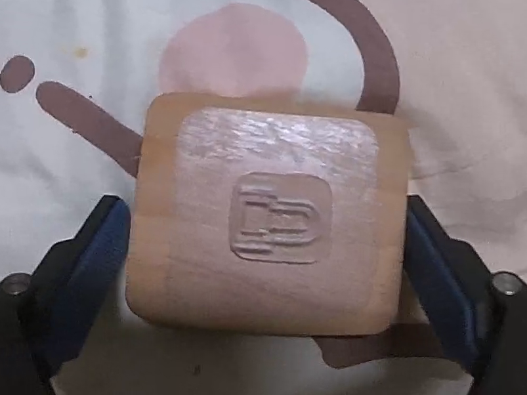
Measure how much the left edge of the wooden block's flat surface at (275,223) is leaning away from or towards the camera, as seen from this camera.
Towards the camera by 4 degrees.

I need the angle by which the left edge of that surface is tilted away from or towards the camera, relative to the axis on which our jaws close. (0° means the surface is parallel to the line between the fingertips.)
Towards the camera by 1 degree.

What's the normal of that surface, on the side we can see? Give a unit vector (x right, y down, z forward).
(0.04, -0.05, -1.00)

